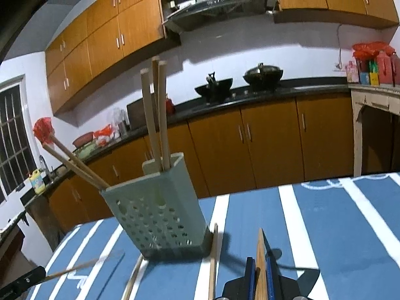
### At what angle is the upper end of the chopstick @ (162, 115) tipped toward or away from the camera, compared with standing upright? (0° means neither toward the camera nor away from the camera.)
Toward the camera by 29°

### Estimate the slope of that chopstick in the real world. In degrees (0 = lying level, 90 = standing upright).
59°

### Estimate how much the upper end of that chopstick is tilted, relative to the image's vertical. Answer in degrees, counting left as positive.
3

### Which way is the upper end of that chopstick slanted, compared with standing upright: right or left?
Right

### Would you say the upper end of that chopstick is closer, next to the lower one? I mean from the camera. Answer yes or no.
Yes

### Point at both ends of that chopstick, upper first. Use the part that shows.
(161, 60) and (167, 170)

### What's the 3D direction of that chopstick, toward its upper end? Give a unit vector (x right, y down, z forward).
x=0.02, y=-0.77, z=-0.64

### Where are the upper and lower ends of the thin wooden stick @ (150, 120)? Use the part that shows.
(144, 68) and (160, 171)

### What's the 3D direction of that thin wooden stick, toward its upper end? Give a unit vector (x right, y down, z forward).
x=-0.04, y=-0.80, z=-0.60

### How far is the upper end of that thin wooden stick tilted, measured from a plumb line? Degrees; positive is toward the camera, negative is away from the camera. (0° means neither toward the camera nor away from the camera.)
26

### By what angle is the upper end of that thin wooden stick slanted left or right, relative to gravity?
Right by 7°

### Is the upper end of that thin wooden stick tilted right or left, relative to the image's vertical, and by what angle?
Left by 9°

